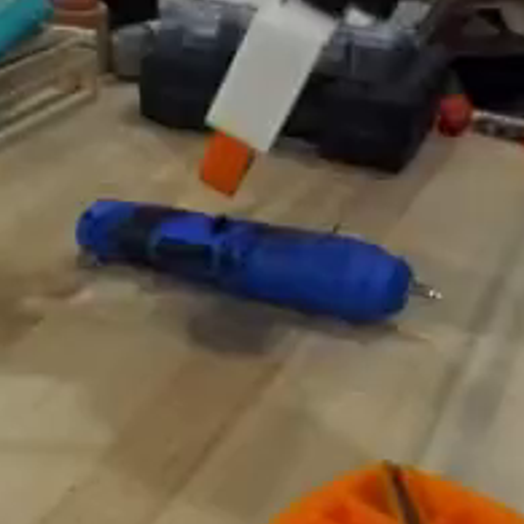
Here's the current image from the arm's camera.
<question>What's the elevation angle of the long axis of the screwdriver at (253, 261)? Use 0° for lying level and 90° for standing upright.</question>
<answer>2 degrees</answer>
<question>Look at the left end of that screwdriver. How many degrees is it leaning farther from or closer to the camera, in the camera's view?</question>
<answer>16 degrees farther</answer>
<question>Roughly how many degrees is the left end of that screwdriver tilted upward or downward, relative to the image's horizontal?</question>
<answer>12 degrees up</answer>
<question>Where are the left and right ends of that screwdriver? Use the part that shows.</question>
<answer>(77, 223) and (433, 299)</answer>
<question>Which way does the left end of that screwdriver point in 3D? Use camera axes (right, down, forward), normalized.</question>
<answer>[-0.94, -0.21, 0.26]</answer>
